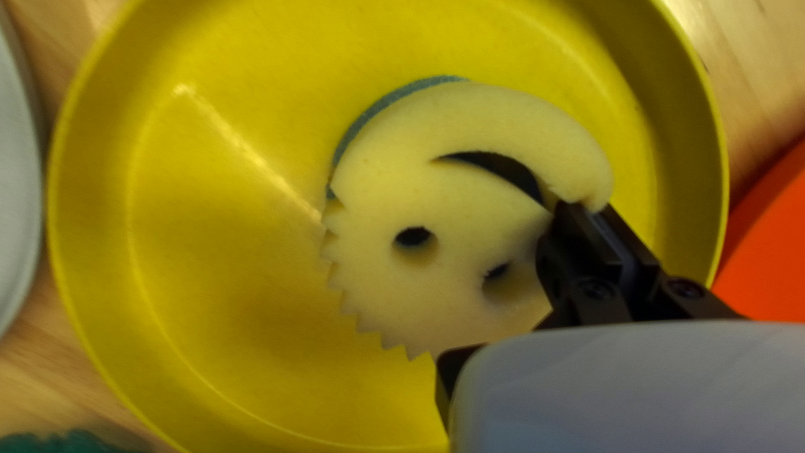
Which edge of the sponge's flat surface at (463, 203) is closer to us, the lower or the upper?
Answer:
upper
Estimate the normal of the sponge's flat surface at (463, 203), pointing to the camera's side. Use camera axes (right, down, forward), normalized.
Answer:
(0.02, 0.48, -0.88)
